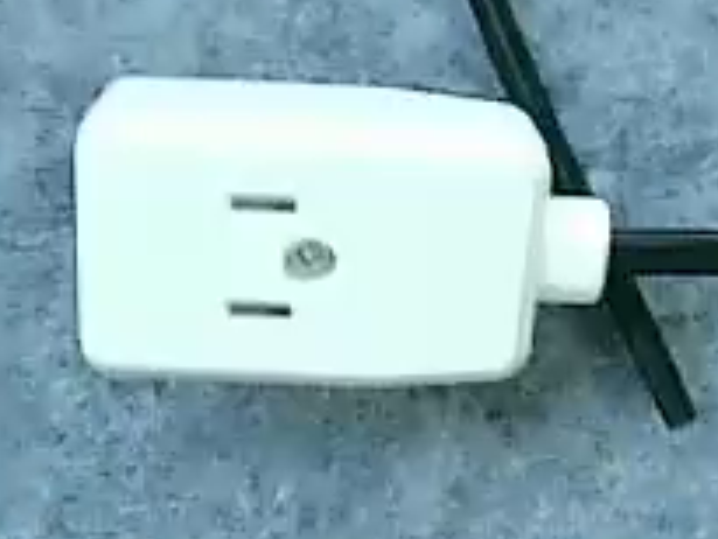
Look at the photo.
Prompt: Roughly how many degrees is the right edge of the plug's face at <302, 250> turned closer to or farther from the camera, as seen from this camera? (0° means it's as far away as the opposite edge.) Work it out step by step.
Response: Normal (right, down, forward): x=-0.07, y=0.28, z=-0.96
Result: Closer to the camera by 6°.

